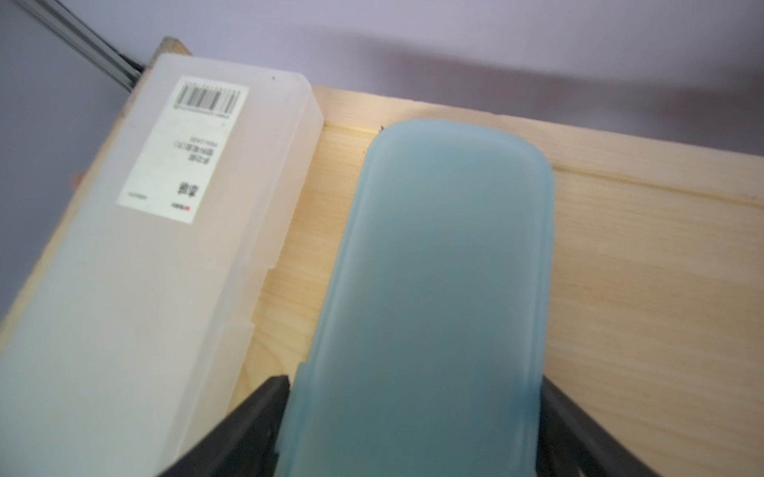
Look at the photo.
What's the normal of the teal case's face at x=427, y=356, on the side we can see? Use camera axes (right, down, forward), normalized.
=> [-0.09, -0.31, -0.95]
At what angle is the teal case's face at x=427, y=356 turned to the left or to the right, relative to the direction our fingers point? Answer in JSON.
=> {"direction": "left", "degrees": 5}
